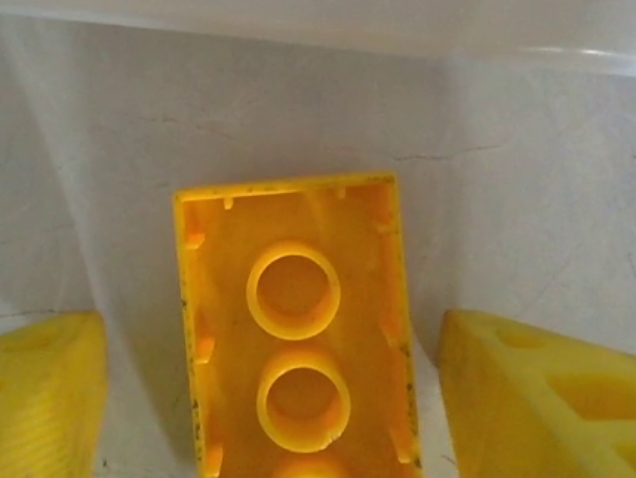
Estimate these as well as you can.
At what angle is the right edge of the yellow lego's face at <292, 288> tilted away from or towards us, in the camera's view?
towards us by 3 degrees
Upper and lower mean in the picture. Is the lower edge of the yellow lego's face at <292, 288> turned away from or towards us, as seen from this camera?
away from us
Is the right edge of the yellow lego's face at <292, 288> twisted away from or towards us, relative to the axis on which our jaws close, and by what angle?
towards us by 5 degrees
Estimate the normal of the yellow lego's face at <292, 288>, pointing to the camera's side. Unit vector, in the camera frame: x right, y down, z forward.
(0.00, 0.15, -0.99)
